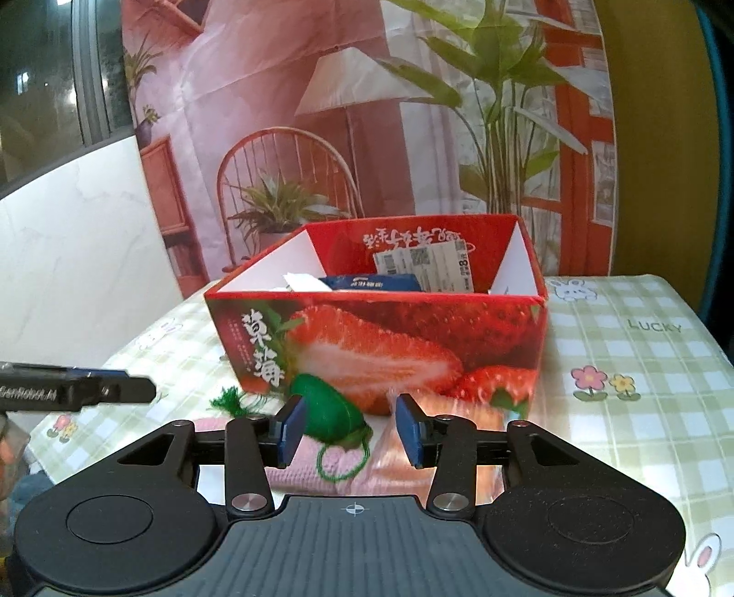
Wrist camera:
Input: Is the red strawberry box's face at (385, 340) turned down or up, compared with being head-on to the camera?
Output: Down.
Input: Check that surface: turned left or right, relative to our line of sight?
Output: Left.
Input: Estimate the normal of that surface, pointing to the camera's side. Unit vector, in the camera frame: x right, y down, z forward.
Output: x=-0.33, y=0.46, z=-0.83
